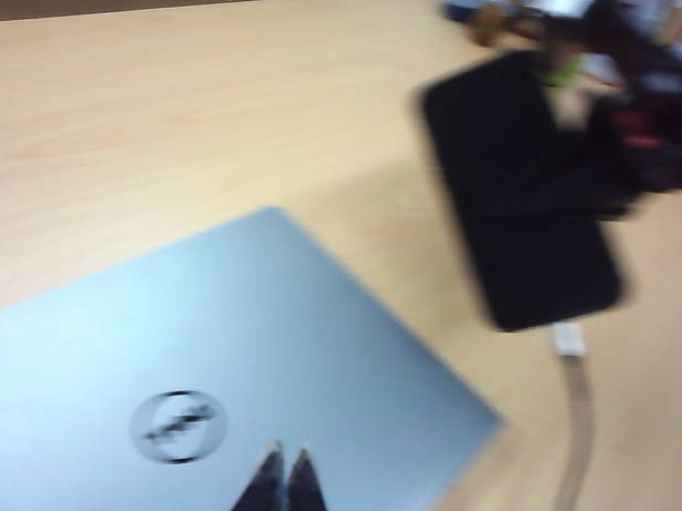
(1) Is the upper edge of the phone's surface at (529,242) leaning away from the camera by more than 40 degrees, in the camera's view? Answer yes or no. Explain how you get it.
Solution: Normal (right, down, forward): x=-0.11, y=-0.28, z=-0.95
Result: no
